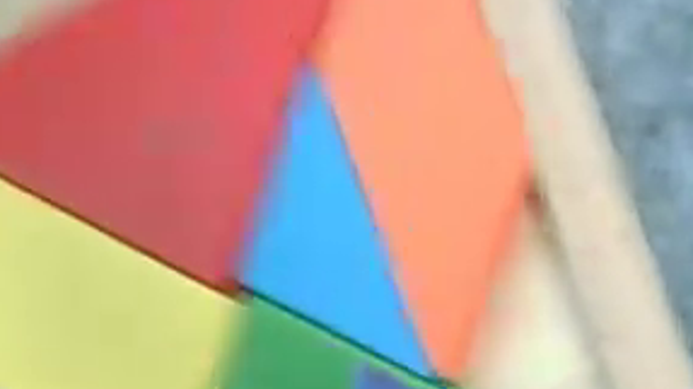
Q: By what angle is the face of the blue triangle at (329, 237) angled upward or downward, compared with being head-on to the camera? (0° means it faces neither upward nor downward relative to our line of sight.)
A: Upward by 1 degree
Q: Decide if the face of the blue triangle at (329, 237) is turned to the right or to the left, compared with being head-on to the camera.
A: To the left
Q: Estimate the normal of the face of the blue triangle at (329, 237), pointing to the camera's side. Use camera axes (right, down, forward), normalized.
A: [-0.47, -0.04, -0.88]
